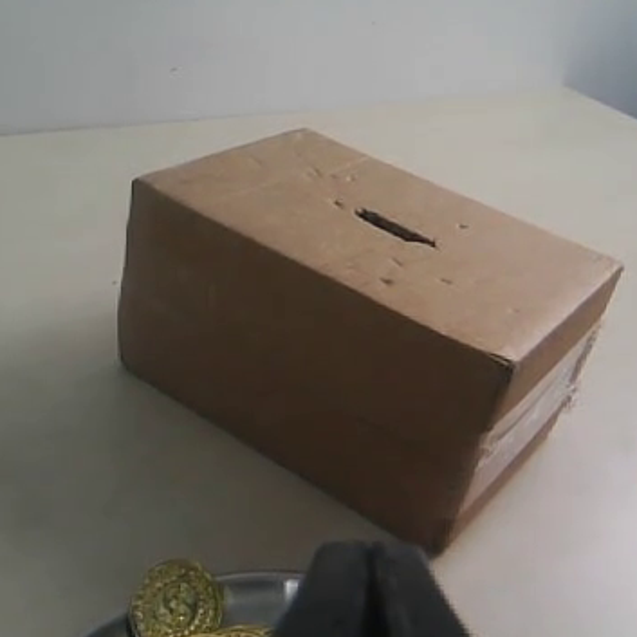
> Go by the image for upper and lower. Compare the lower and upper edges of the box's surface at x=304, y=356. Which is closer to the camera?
the upper edge
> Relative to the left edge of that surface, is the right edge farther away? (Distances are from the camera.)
no
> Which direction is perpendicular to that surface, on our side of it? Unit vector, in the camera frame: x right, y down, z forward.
(-0.58, 0.34, -0.74)
